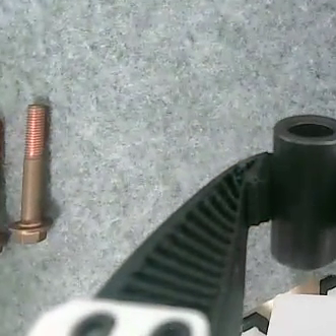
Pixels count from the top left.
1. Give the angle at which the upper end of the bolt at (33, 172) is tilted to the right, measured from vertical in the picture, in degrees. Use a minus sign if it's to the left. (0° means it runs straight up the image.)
3
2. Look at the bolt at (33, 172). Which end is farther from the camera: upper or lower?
the lower end
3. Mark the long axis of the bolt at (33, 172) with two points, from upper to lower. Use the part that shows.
(37, 104) and (30, 243)
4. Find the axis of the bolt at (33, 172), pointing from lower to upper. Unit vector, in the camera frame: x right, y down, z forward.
(0.03, -0.98, -0.18)
